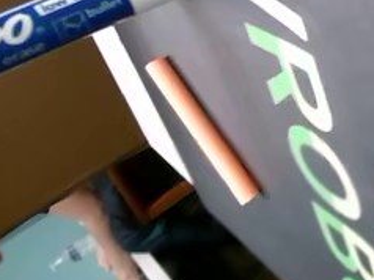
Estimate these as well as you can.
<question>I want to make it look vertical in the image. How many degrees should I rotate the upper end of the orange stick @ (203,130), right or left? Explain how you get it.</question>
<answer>Ends: upper (154,60); lower (251,199)
Result: Turn it 35 degrees right</answer>
